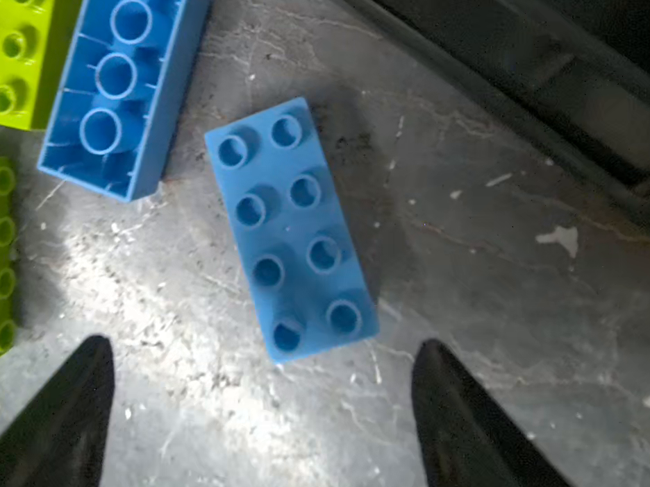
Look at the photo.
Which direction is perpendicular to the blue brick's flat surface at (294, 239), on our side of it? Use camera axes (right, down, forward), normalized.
(0.01, 0.17, -0.99)
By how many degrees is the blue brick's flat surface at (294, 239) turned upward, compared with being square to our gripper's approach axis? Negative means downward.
34
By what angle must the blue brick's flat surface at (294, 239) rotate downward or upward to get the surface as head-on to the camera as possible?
turn it 9 degrees upward
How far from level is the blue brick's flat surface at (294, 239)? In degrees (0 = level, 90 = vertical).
5 degrees
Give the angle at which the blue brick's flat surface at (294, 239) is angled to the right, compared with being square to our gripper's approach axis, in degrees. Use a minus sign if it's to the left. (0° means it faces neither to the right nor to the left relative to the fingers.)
-9
